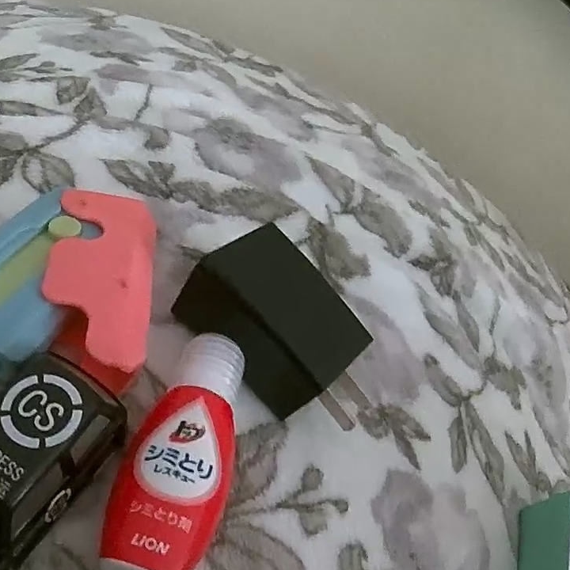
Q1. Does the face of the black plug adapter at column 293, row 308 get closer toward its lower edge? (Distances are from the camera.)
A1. Yes

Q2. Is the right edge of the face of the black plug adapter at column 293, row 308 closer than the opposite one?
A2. No

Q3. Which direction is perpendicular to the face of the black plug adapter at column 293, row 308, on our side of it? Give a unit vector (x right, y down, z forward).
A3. (0.53, -0.54, -0.65)

